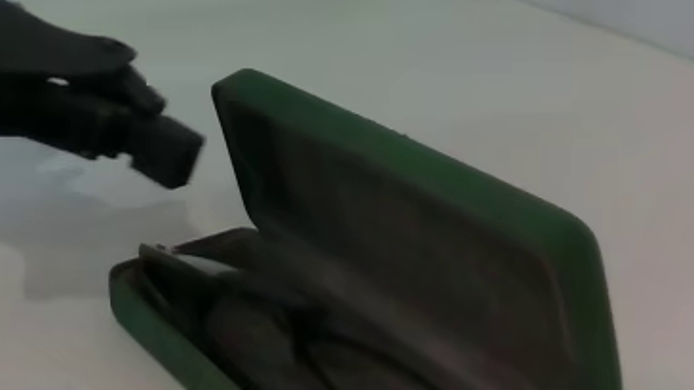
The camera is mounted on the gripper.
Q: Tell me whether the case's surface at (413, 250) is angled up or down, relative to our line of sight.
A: Down
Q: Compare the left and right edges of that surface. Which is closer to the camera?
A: Right
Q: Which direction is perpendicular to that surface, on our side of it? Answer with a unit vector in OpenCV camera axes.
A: (-0.73, 0.44, -0.53)
